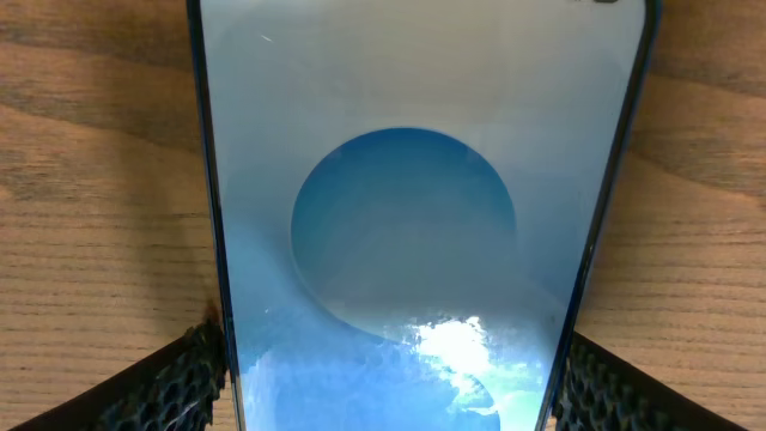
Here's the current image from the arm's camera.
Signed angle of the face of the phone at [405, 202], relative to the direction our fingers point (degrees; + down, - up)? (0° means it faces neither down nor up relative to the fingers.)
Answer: -6
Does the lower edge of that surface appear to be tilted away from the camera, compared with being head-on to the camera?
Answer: Yes
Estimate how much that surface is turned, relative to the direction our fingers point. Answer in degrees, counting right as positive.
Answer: 0
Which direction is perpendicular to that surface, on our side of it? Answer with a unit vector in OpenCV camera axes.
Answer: [-0.01, 0.34, -0.94]
